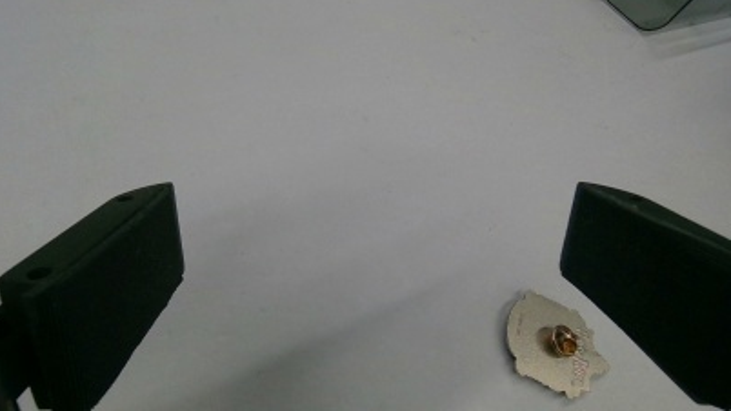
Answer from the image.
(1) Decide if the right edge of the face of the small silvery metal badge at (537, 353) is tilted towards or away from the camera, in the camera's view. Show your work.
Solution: Normal (right, down, forward): (0.23, -0.48, -0.85)
Result: Away
